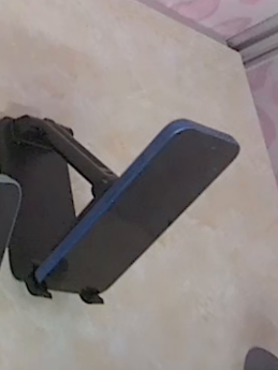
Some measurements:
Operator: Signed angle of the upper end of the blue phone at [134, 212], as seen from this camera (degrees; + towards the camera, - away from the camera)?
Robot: 22
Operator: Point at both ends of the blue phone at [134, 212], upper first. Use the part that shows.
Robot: [219, 124] and [50, 298]
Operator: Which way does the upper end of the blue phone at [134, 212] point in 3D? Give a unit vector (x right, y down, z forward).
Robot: x=0.66, y=-0.67, z=-0.34
